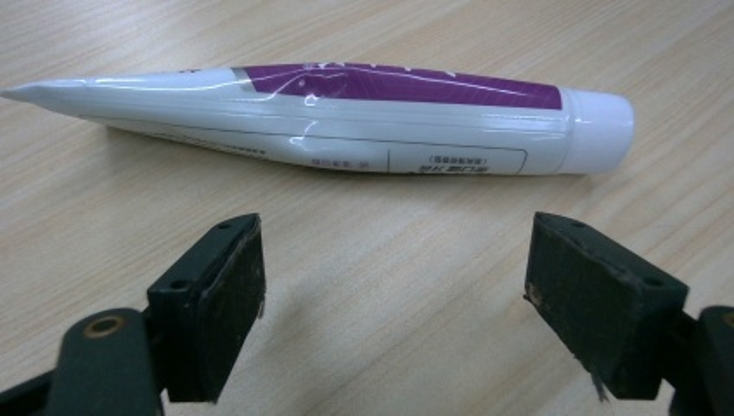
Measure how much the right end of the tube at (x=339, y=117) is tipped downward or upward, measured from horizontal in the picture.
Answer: 4° downward
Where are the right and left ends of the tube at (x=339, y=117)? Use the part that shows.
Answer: (x=632, y=137) and (x=2, y=94)
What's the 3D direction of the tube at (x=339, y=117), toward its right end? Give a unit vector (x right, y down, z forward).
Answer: [1.00, 0.06, 0.02]
